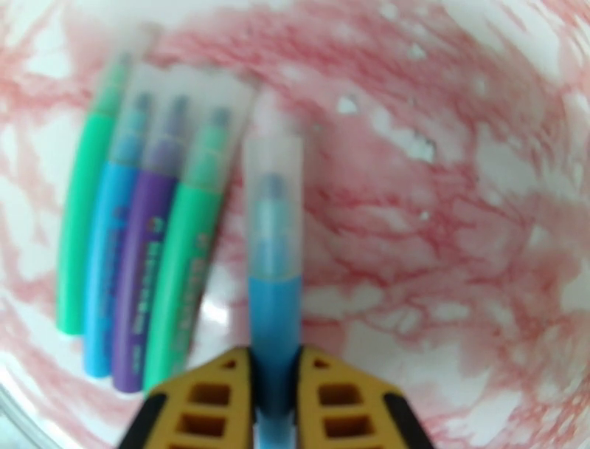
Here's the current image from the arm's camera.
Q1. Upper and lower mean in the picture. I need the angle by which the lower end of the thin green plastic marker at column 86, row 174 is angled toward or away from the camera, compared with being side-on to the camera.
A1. 5° away

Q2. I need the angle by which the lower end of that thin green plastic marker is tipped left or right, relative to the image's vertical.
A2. 13° left

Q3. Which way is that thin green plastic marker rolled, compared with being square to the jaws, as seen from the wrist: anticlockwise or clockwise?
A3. clockwise

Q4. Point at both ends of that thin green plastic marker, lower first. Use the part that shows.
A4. column 69, row 334 and column 140, row 23

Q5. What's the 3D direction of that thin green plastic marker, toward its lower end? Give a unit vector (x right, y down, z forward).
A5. x=-0.26, y=0.96, z=0.05

